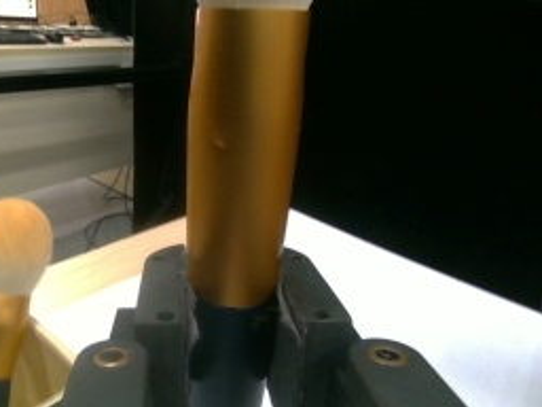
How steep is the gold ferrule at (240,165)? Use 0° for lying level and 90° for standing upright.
77 degrees
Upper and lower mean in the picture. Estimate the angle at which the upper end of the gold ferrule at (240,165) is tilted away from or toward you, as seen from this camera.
toward by 12 degrees
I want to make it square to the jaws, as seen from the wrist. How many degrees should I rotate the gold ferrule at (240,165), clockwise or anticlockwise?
turn it anticlockwise by 1 degree
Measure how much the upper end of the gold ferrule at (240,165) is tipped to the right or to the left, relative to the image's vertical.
right by 4 degrees
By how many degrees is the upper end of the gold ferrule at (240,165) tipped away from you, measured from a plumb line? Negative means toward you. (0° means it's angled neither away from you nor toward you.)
10
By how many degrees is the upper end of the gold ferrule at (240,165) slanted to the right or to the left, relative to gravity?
left by 8 degrees
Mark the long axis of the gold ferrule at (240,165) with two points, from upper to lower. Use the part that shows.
(251,9) and (230,305)
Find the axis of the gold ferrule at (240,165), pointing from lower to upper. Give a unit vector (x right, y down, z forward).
x=0.09, y=-0.96, z=-0.26
